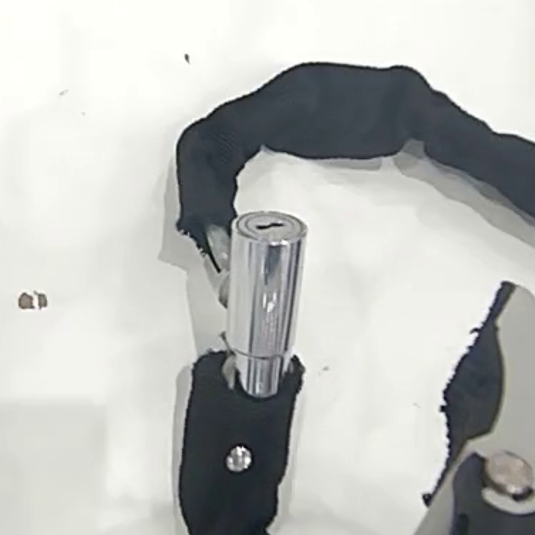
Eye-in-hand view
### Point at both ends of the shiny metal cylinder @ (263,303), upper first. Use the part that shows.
(268,213) and (258,395)

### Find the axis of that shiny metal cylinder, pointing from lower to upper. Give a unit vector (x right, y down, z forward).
x=0.05, y=-0.93, z=-0.36

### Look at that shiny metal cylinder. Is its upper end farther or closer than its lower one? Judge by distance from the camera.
Closer

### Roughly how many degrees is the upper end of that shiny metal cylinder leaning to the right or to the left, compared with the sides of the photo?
Right by 3°

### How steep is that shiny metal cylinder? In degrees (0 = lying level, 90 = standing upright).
37°

